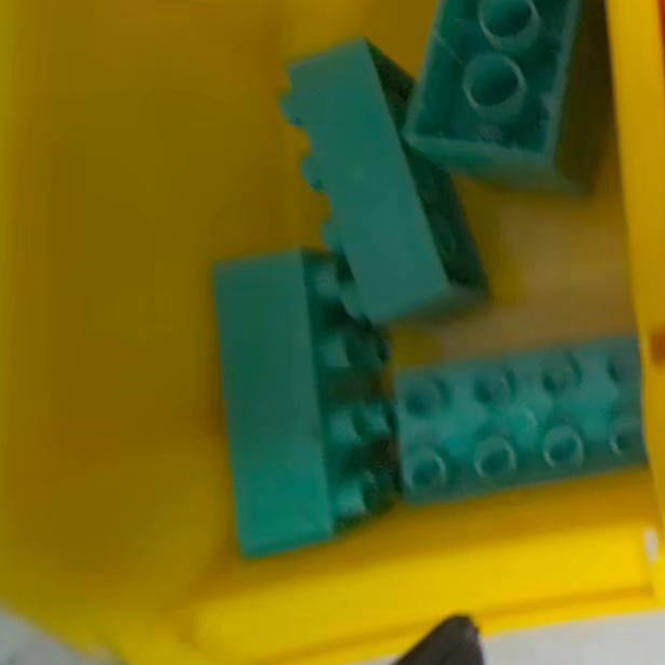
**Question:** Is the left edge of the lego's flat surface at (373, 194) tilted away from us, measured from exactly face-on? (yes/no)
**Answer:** Yes.

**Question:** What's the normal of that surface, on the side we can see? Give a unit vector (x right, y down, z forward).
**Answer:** [-0.47, -0.03, -0.88]

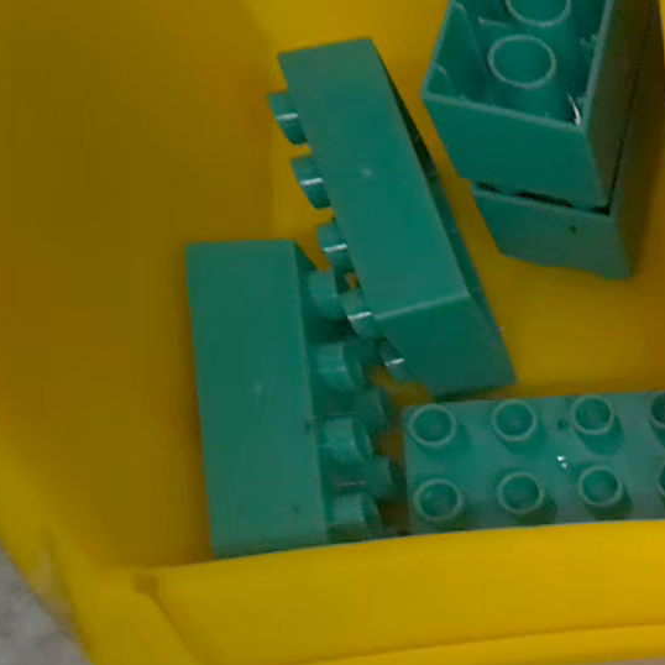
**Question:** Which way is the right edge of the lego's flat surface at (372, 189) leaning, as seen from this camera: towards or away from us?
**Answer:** Towards us.

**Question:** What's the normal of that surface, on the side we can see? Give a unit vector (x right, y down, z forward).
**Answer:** [-0.37, -0.52, -0.77]

